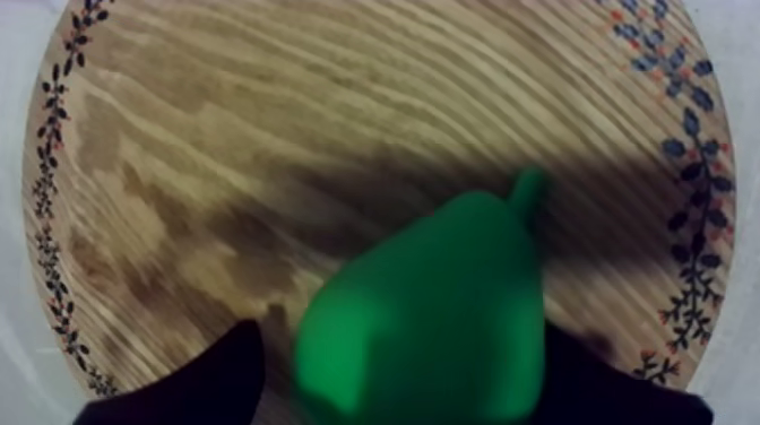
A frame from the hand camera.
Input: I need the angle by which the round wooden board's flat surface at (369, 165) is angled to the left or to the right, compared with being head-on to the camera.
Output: To the left by 16°
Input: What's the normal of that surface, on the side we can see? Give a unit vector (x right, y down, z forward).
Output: x=-0.26, y=0.14, z=-0.96
